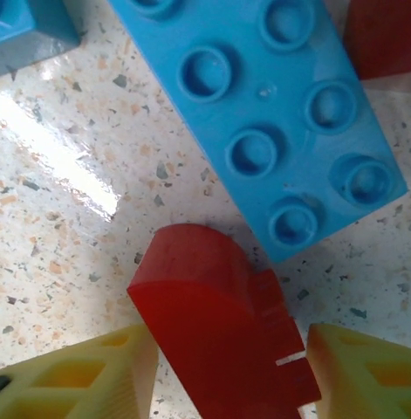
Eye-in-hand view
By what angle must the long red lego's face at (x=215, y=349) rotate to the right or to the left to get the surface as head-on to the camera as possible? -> Turn it right by 7°.
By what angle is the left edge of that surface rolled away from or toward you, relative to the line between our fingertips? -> Away by 3°.
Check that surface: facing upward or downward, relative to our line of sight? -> Down.
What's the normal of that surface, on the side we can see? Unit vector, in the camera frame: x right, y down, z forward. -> [-0.11, 0.37, -0.92]
